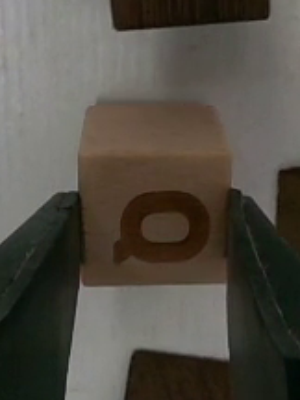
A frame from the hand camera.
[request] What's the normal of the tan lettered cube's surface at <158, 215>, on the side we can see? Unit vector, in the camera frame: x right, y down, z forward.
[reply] [0.03, 0.39, -0.92]
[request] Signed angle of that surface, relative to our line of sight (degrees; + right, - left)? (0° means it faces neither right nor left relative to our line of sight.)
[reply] 2
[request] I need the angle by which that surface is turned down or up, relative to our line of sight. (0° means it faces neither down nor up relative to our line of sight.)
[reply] 24 degrees down.
